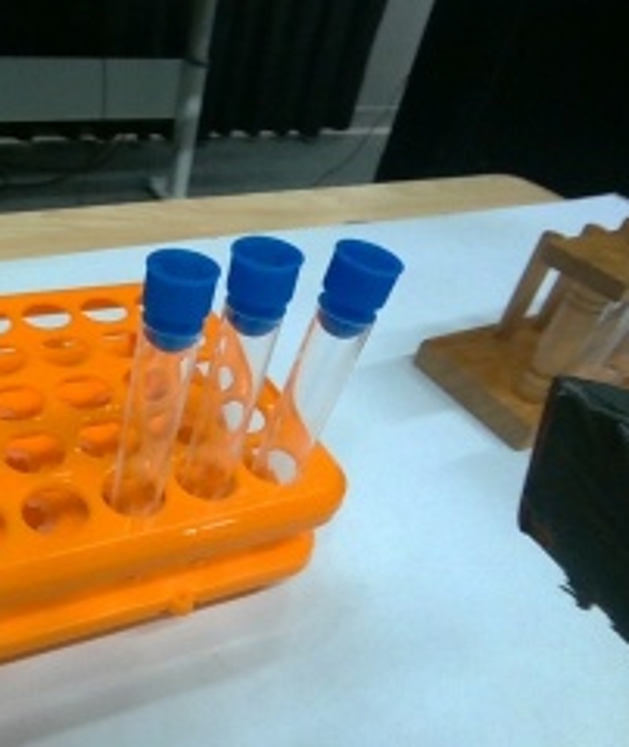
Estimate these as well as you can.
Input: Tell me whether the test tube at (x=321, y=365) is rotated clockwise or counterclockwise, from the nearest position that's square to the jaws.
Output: Clockwise.
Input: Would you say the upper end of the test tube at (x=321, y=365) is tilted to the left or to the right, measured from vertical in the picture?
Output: To the right.
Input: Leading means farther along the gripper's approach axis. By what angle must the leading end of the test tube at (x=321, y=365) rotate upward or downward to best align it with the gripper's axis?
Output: Turn it 65 deg upward.
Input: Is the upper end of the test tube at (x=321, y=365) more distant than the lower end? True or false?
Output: False.
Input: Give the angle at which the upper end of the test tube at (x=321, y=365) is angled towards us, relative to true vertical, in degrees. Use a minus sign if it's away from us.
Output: 2
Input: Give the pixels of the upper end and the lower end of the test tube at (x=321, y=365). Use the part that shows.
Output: (x=377, y=246) and (x=267, y=479)
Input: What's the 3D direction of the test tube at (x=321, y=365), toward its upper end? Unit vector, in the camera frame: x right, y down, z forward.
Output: [0.33, -0.73, -0.59]
